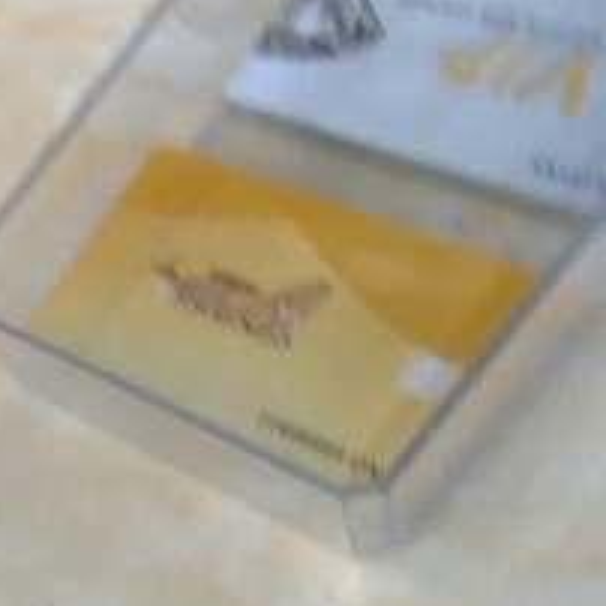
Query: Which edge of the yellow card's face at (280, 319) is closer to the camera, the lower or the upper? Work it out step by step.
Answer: Normal (right, down, forward): (-0.07, -0.36, -0.93)
Result: lower
